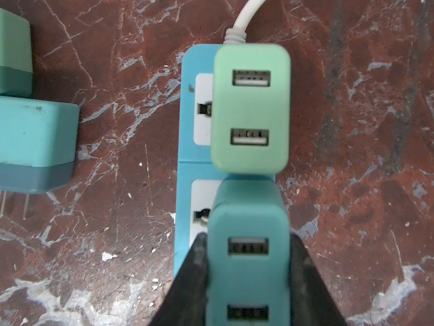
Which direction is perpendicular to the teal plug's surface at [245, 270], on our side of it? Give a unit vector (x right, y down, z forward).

(-0.09, 0.15, -0.98)

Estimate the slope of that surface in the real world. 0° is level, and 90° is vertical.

2°

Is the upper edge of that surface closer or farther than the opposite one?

closer

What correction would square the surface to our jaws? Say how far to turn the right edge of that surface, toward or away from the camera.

0°

